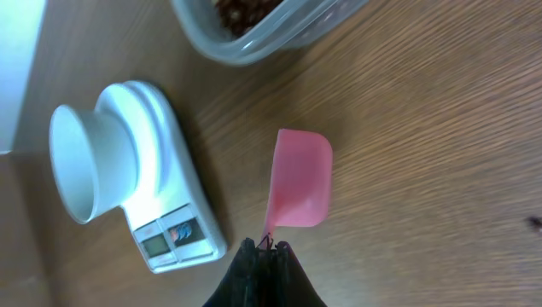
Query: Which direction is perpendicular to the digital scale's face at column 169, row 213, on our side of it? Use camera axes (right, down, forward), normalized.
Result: x=-0.56, y=0.26, z=-0.79
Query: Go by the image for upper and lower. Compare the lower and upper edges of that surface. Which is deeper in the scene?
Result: the lower edge
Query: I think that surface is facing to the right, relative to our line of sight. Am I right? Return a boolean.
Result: false
